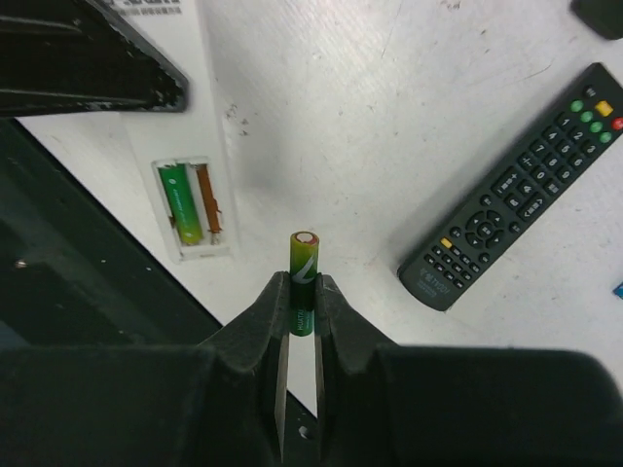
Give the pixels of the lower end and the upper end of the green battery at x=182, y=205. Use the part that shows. x=194, y=244 and x=170, y=164
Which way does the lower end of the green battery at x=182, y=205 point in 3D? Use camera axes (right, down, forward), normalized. (0.01, 0.73, 0.68)
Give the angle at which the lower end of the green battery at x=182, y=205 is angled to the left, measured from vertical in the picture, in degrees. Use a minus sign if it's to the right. -17
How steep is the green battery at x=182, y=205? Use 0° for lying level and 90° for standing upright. 23°.
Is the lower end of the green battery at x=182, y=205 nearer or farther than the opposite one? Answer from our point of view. Farther.
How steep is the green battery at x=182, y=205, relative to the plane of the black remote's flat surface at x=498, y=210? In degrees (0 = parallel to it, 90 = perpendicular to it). 27°.
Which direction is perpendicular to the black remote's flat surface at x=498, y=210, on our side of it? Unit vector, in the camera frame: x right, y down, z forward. (0.03, 0.28, -0.96)
